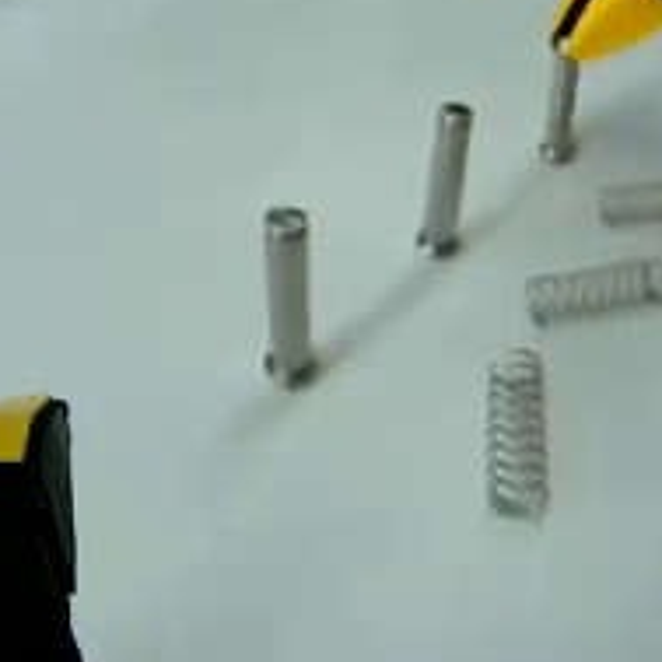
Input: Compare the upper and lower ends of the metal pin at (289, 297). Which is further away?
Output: the lower end
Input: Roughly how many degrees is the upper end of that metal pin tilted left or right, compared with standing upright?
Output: 0 deg
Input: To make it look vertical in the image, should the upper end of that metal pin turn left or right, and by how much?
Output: turn it 2 deg right
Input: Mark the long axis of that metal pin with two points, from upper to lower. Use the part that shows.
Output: (287, 208) and (293, 386)
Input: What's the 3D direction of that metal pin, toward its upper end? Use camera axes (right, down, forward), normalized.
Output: (0.01, -0.69, -0.72)
